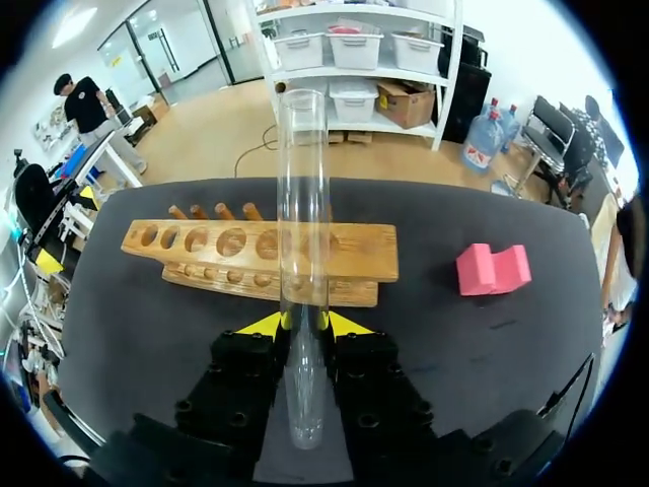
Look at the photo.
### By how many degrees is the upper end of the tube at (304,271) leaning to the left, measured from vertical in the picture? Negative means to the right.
1

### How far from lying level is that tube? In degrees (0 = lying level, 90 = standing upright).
25 degrees

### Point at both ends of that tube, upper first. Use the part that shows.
(303,89) and (308,449)

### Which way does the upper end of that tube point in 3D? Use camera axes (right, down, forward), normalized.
[-0.01, -1.00, 0.04]

